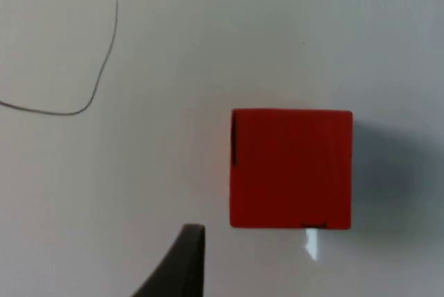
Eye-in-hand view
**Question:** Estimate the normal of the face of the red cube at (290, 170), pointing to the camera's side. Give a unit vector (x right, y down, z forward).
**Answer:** (-0.06, -0.01, -1.00)

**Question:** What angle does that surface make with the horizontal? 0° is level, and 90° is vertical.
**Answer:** 2 degrees

